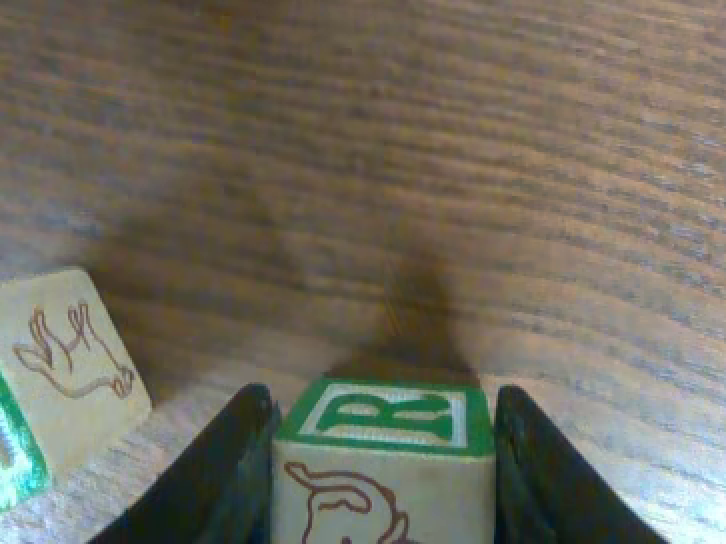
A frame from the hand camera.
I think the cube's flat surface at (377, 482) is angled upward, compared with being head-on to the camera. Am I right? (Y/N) N
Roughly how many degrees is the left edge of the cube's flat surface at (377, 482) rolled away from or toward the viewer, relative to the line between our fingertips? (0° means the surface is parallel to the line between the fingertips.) 3° away
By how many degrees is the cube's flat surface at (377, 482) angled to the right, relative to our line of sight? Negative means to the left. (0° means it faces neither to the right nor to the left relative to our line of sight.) -4
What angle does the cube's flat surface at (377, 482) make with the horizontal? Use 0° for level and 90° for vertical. 2°
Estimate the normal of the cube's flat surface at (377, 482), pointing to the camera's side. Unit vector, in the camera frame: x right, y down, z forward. [-0.09, 0.12, -0.99]
